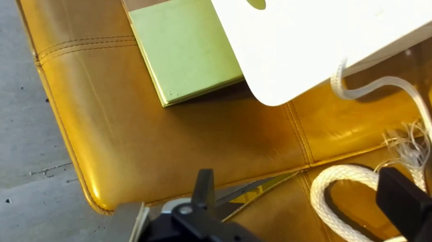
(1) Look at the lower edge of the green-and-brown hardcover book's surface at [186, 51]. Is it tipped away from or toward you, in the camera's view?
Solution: Toward me
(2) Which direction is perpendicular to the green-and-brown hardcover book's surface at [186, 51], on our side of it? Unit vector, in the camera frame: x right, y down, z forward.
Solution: [0.07, -0.19, -0.98]
